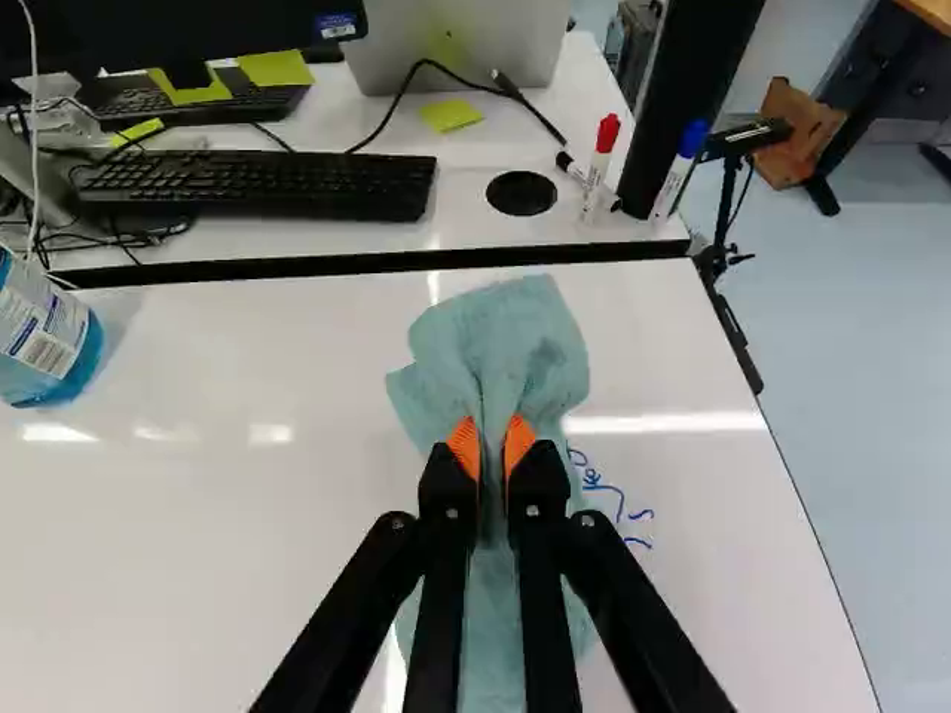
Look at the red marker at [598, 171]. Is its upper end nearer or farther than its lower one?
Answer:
nearer
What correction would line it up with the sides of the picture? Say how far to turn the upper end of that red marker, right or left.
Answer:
turn it 13 degrees left
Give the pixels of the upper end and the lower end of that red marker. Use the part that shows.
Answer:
[611, 113] and [586, 222]
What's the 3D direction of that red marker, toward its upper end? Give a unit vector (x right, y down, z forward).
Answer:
(-0.07, -0.52, -0.85)
